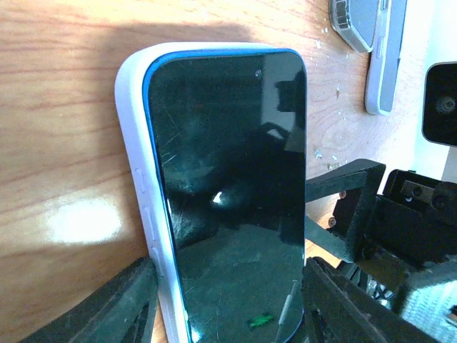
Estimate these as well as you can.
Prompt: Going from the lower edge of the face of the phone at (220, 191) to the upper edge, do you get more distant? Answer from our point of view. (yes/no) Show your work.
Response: Normal (right, down, forward): (0.63, 0.18, -0.75)
Result: No.

